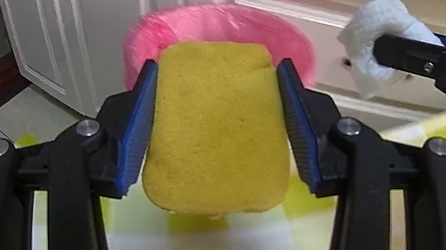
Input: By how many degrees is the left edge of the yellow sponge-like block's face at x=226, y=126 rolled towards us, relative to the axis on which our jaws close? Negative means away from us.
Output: 0
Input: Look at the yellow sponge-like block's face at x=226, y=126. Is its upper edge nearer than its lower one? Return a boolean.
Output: False
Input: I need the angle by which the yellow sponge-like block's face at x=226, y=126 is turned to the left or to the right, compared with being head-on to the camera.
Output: To the right by 2 deg.
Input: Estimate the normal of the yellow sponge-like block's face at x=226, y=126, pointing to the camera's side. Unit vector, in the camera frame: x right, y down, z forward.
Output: [0.02, -0.29, -0.96]
